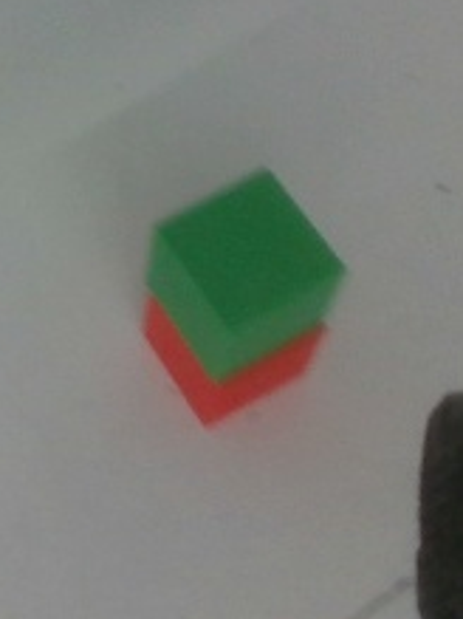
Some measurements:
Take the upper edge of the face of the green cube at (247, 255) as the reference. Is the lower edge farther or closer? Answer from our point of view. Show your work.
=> Normal (right, down, forward): x=0.08, y=-0.13, z=-0.99
Result: Closer.
